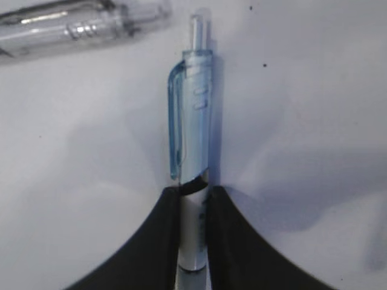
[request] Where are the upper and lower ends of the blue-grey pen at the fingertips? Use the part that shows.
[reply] (191, 15) and (191, 270)
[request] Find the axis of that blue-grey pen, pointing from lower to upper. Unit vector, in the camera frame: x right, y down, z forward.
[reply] x=0.00, y=-0.98, z=-0.22
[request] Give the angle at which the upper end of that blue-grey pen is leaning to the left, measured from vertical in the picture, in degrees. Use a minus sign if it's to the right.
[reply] 0
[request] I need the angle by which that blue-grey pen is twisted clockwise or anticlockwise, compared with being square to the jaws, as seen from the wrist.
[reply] 0°
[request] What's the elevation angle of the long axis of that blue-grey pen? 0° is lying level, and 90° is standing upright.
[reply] 4°
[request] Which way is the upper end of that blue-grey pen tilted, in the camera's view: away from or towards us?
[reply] Towards us
